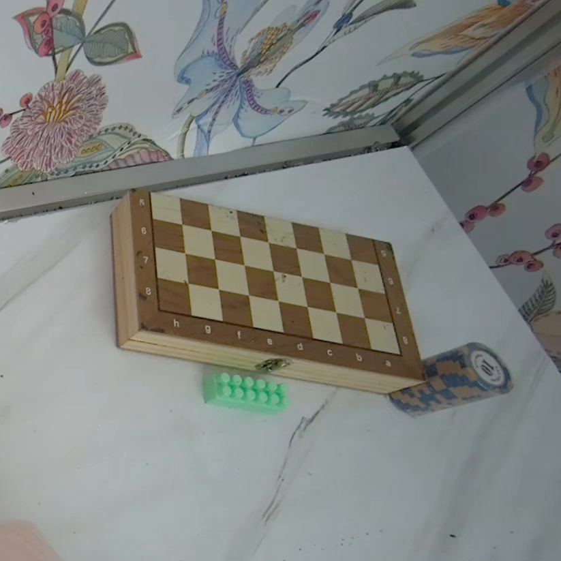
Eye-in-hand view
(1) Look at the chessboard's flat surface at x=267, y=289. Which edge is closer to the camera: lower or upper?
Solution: Lower.
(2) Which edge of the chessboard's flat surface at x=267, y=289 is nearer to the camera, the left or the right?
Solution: Left.
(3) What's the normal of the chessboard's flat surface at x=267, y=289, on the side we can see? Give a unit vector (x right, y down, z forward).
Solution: [0.68, -0.46, -0.57]
